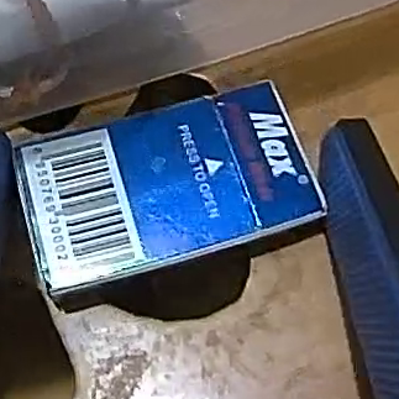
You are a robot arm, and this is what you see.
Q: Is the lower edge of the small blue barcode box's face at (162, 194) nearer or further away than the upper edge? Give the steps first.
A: Normal (right, down, forward): x=0.04, y=-0.36, z=-0.93
Result: nearer
